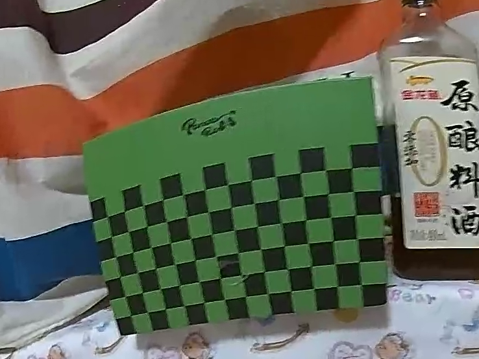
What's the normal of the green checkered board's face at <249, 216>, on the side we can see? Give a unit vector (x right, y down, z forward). (-0.25, 0.00, -0.97)
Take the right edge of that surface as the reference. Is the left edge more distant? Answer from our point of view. Yes
